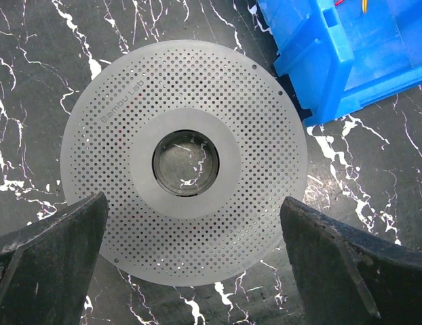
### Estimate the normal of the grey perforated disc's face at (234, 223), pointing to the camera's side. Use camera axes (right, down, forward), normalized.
(0.08, -0.01, -1.00)

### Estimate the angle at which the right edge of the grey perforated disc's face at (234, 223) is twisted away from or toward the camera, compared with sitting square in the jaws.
2 degrees away from the camera.

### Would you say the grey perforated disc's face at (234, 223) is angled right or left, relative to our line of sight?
Right.

